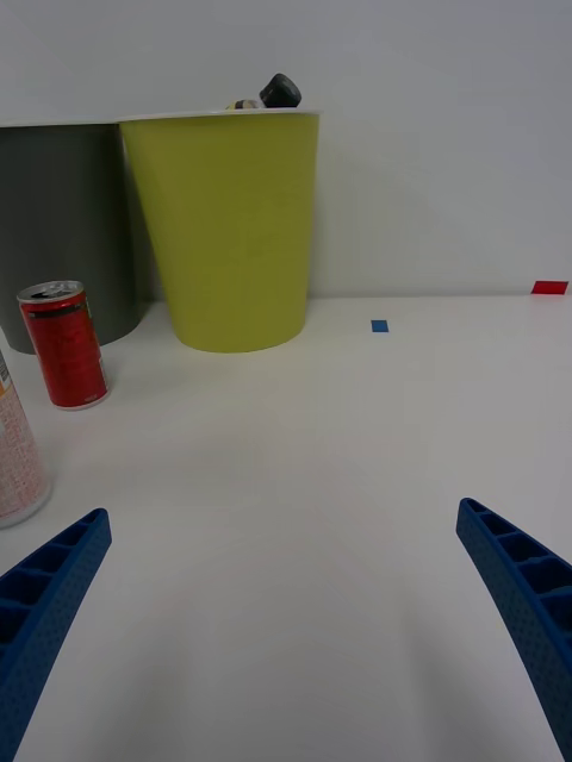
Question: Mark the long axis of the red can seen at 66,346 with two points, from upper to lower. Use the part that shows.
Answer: 50,282 and 82,408

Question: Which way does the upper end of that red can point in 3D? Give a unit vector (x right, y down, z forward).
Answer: (-0.02, -0.89, -0.46)

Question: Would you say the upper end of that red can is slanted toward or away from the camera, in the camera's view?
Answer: toward

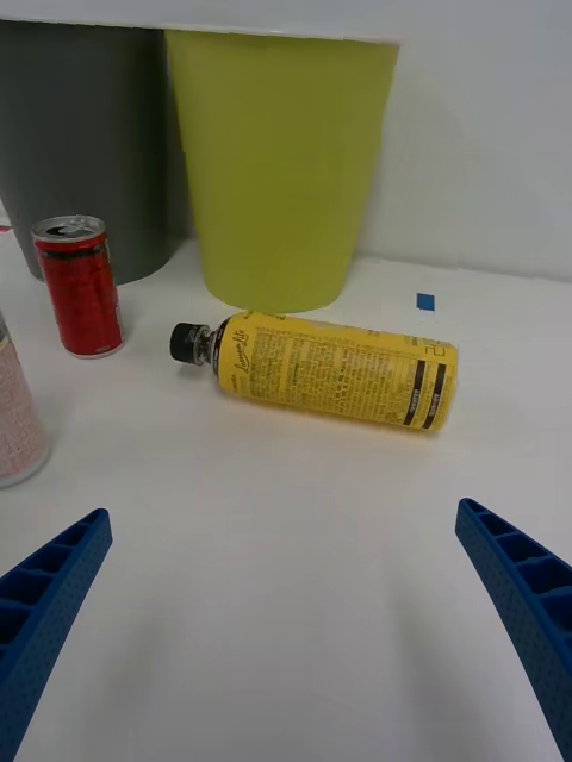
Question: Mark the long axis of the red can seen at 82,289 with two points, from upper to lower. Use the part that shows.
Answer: 68,216 and 95,357

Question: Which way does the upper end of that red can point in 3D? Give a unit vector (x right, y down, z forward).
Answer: (0.06, -0.82, -0.57)

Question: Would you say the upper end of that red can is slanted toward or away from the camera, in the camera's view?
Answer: toward

